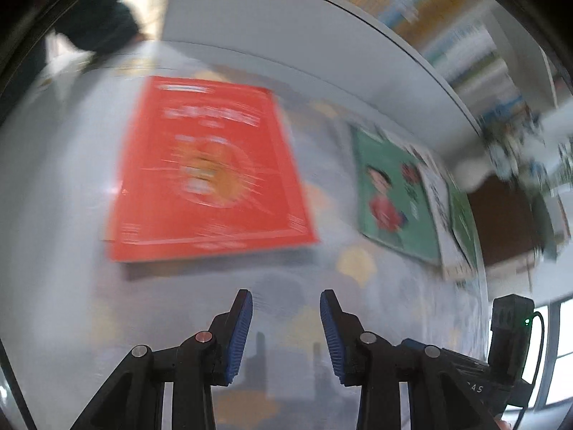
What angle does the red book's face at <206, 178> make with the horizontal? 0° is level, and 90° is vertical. 1°
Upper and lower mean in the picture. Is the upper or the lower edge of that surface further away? upper
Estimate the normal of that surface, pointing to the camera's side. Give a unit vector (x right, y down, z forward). (0.41, -0.42, -0.81)
